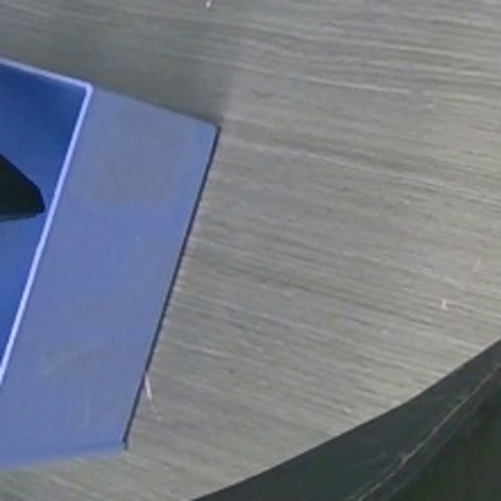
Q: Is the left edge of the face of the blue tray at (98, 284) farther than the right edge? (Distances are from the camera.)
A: No
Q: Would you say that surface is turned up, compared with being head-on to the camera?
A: No
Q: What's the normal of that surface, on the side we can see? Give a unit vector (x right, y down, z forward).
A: x=0.70, y=0.28, z=-0.66
